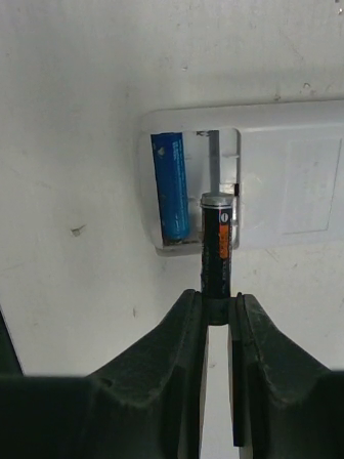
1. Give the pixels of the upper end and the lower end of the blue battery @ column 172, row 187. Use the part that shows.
column 167, row 133 and column 177, row 240
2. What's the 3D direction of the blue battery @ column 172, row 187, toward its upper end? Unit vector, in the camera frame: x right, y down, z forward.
x=-0.09, y=-0.81, z=-0.58
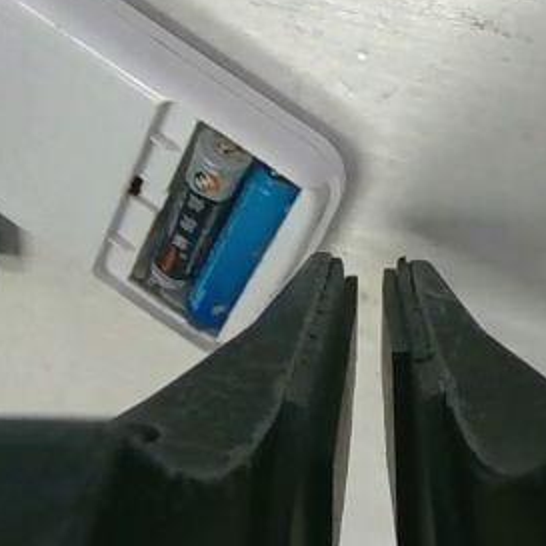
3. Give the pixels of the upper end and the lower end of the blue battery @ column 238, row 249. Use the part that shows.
column 277, row 172 and column 199, row 327
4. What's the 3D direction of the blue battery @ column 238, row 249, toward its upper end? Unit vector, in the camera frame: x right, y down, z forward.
x=0.36, y=-0.67, z=-0.65
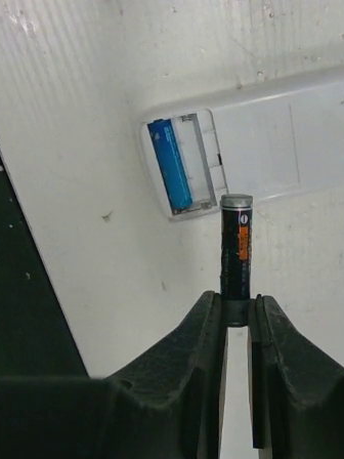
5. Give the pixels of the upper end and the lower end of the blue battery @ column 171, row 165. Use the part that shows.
column 157, row 120 and column 184, row 209
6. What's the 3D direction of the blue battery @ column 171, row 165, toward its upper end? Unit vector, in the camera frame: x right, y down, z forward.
x=-0.27, y=-0.85, z=-0.45
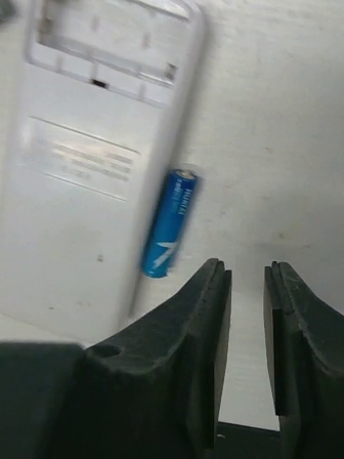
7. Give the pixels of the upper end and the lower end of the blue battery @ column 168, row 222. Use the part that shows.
column 186, row 168 and column 150, row 277
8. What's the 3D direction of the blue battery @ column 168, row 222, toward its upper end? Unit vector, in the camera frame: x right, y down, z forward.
x=0.29, y=-0.89, z=-0.34
